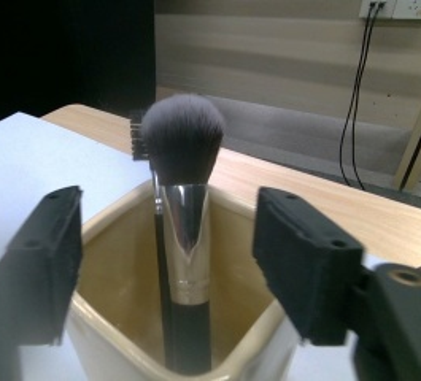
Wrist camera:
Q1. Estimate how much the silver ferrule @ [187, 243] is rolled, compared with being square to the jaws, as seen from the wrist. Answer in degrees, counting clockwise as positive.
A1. -3

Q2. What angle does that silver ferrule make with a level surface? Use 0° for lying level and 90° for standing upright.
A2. 55°

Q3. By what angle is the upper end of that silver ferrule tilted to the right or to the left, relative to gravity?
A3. to the right by 1°

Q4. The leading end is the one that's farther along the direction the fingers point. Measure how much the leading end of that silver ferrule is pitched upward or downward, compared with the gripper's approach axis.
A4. upward by 74°

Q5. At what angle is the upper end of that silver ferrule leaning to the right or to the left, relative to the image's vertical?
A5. to the left by 3°

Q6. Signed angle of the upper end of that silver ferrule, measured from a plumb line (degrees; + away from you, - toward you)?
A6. 35

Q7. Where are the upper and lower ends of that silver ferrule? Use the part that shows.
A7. [184, 185] and [189, 304]

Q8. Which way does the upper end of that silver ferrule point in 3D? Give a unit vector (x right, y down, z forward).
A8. (-0.04, -1.00, -0.05)

